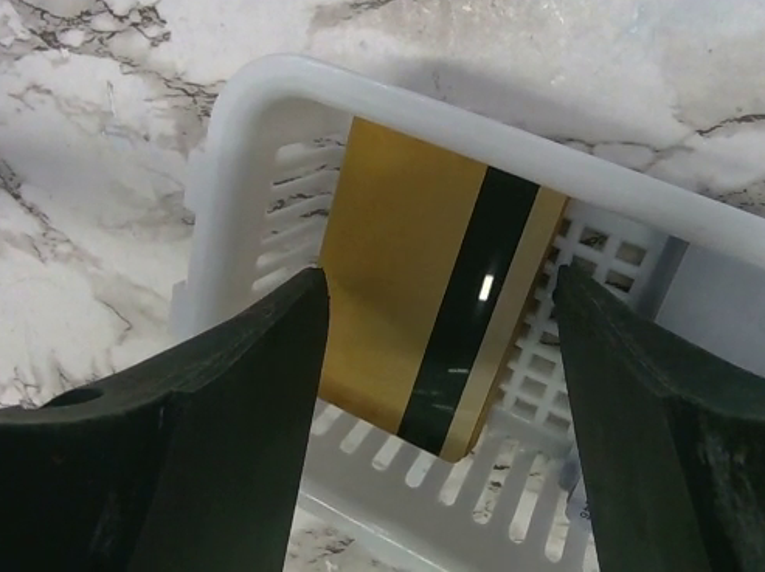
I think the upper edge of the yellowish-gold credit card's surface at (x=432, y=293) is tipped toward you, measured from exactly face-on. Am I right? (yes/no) Yes
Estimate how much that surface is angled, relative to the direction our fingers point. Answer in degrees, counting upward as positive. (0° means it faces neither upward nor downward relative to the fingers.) 36
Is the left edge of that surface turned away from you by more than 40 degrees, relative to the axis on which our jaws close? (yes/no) No
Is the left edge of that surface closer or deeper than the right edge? Deeper
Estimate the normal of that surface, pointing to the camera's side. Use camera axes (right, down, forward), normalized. [-0.39, 0.36, -0.85]
